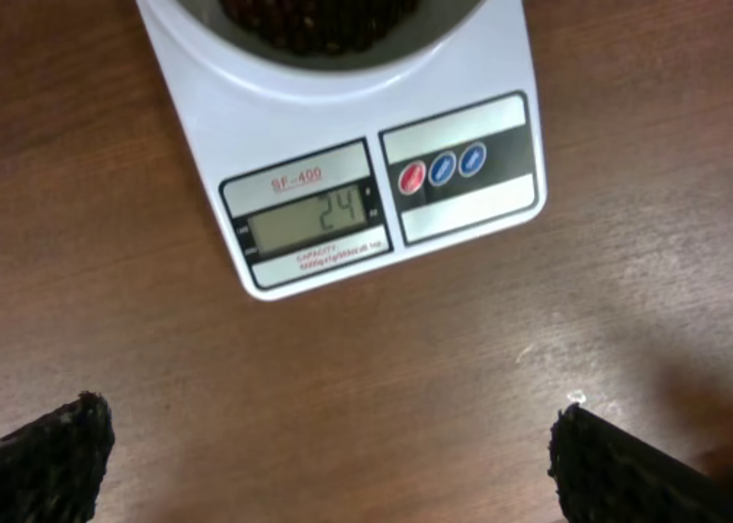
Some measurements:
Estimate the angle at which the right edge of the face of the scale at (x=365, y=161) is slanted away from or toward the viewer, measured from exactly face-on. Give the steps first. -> Normal (right, down, forward): x=0.17, y=0.33, z=-0.93
Result: 10 deg away from the viewer.
